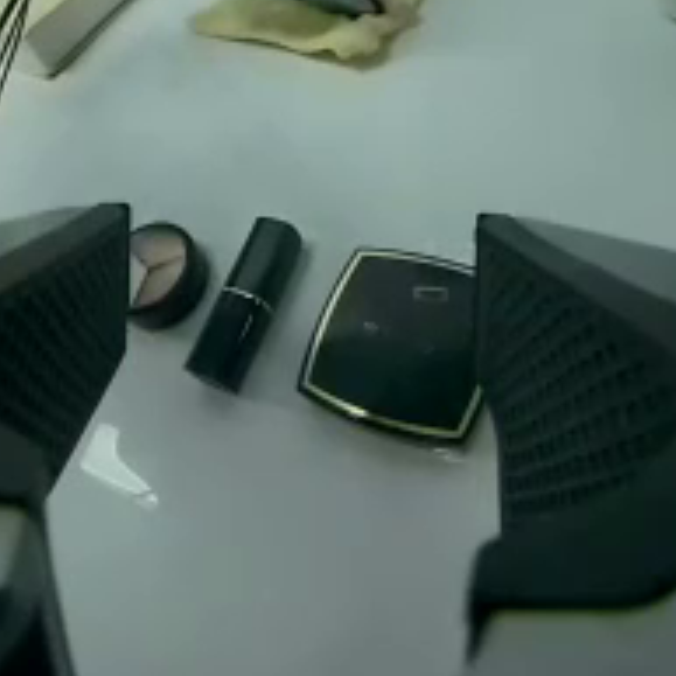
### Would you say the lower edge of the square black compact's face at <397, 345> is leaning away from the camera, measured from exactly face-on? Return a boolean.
false

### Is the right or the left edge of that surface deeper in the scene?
the left edge

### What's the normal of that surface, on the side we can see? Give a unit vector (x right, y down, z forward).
x=-0.23, y=-0.33, z=-0.91

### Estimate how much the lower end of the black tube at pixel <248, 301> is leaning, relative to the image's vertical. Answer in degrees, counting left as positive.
26

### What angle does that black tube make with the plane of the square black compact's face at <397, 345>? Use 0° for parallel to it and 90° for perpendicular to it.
1 degree

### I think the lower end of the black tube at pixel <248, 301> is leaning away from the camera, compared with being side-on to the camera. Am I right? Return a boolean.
false

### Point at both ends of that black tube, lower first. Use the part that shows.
<208, 383> and <286, 222>

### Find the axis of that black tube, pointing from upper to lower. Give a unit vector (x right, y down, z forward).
x=-0.34, y=0.91, z=-0.26

